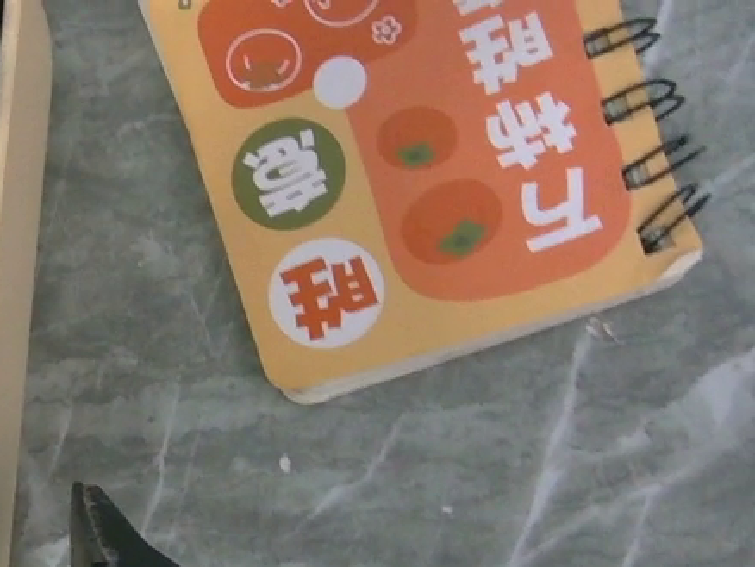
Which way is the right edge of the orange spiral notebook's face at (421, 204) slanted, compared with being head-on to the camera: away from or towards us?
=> Away from us
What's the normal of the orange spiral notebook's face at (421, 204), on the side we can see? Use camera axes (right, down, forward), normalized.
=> (0.18, -0.05, -0.98)
